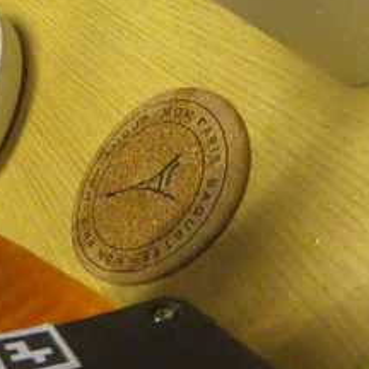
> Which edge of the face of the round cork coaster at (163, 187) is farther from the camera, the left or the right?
the left edge
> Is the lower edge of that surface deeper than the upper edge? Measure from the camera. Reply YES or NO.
NO
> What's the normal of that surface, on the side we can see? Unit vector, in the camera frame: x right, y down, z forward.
x=-0.67, y=-0.30, z=-0.68
